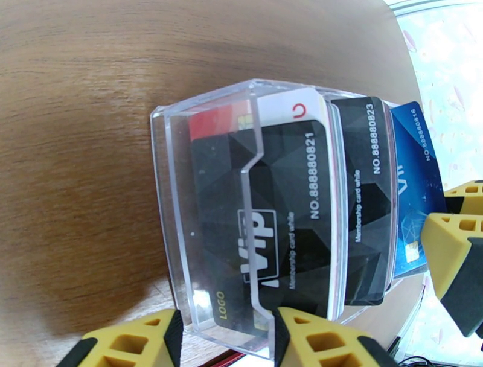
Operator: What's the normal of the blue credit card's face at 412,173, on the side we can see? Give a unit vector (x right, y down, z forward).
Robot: x=-0.26, y=0.08, z=-0.96
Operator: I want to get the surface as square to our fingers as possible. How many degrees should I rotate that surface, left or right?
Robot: Turn it 19° right
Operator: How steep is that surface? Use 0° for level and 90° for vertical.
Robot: 51°
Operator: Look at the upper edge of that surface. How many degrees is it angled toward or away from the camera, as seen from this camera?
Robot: 3° toward the camera
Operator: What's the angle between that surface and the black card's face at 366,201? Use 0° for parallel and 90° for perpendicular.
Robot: 7°
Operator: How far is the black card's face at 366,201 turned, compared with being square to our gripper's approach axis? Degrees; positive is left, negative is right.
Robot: 12
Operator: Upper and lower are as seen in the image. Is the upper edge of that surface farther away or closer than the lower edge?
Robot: Closer
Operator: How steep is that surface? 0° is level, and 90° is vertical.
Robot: 45°
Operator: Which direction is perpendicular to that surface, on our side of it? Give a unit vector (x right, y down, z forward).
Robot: x=-0.15, y=0.11, z=-0.98
